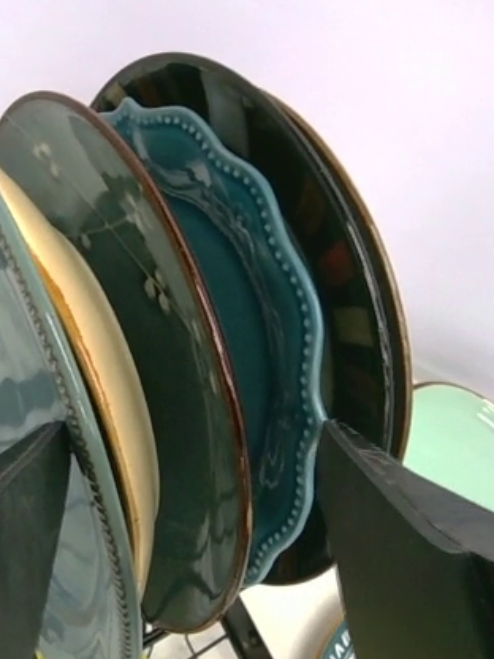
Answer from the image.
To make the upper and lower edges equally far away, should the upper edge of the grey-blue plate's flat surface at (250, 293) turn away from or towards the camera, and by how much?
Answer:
turn it away from the camera by 6 deg
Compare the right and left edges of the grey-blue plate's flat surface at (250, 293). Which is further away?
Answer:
the left edge
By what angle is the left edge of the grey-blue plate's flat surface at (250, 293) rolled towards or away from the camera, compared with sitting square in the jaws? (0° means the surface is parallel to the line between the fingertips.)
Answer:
away from the camera by 43 deg
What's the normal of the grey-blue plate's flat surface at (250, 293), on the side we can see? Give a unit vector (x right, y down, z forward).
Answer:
(-0.64, 0.13, -0.76)
